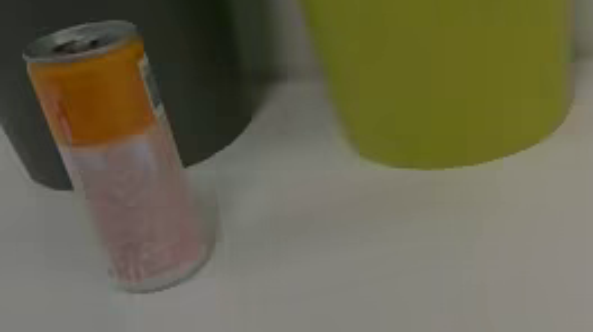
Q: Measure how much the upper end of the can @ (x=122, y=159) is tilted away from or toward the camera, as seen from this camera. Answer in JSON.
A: {"direction": "toward", "degrees": 23}
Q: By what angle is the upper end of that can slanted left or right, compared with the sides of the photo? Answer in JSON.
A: {"direction": "left", "degrees": 20}
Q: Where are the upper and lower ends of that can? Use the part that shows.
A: (x=74, y=26) and (x=169, y=285)
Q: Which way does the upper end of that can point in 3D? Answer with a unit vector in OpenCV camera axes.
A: [-0.22, -0.87, -0.43]
